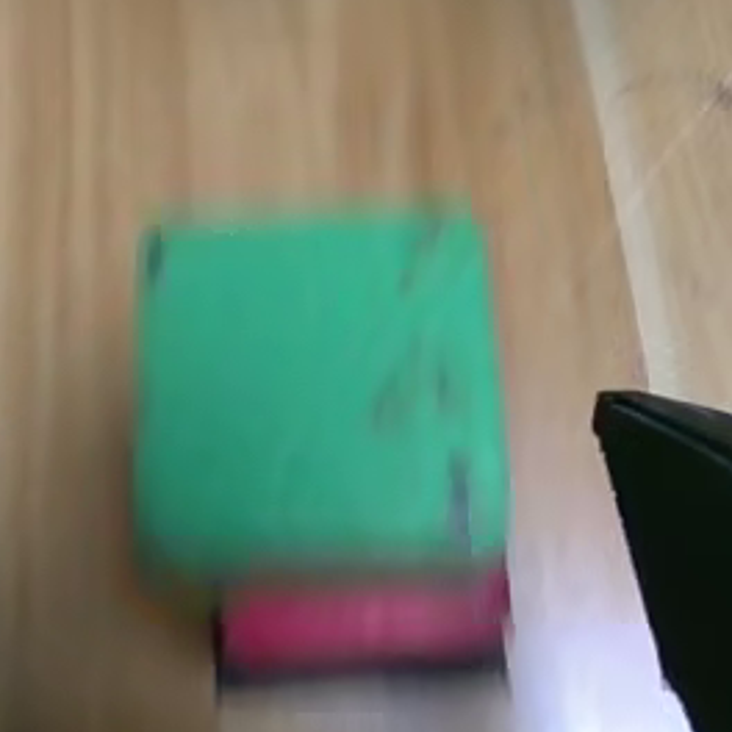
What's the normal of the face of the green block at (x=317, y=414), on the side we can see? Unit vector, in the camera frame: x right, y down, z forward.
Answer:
(0.05, -0.35, -0.94)
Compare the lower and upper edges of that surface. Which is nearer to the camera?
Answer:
Lower
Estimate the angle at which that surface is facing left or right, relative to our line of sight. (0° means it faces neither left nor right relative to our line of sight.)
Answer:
0 deg
